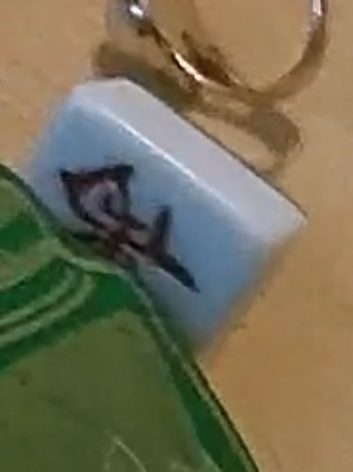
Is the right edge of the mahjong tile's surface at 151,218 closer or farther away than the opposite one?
closer
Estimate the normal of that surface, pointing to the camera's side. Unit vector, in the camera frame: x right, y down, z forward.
[-0.16, 0.04, -0.99]
